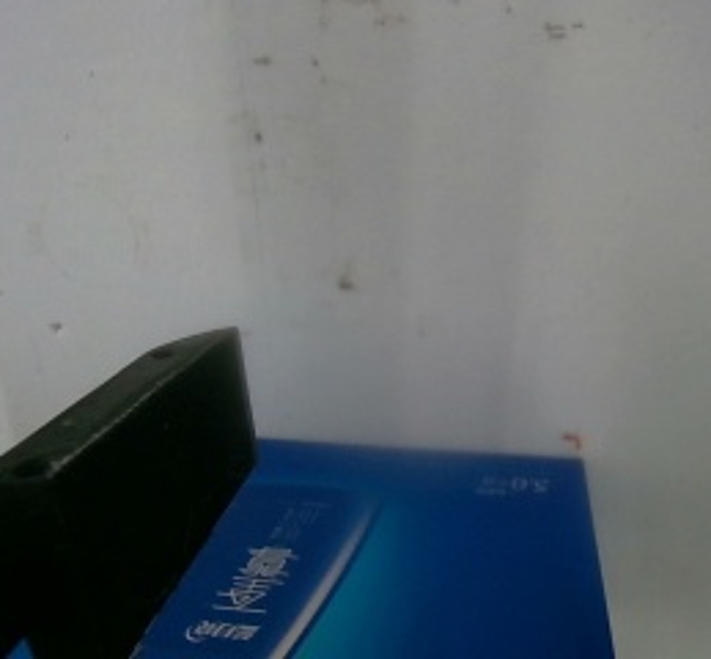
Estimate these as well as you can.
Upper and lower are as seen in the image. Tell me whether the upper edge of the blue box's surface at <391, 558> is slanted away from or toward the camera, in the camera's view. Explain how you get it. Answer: Normal (right, down, forward): (-0.03, -0.96, -0.29)
Result: Away.
